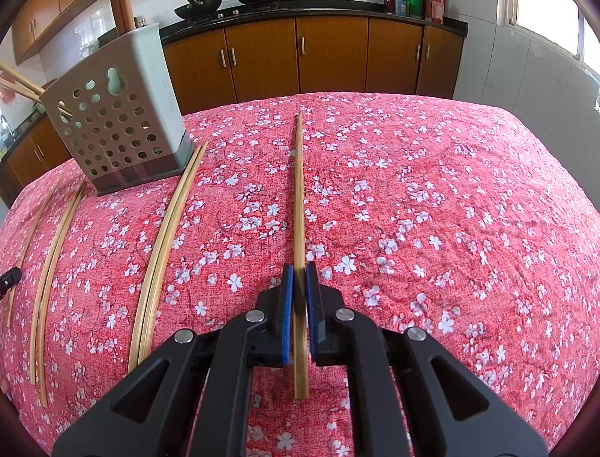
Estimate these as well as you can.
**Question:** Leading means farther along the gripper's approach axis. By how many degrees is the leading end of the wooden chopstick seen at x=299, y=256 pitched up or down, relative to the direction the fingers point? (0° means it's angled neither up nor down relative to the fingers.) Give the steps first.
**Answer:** Ends: upper x=298, y=111; lower x=300, y=398
Axis, lower to upper (right, down, forward): x=-0.01, y=-0.81, z=0.58
Fingers: x=0.00, y=-0.32, z=0.95
Result: 36 degrees up

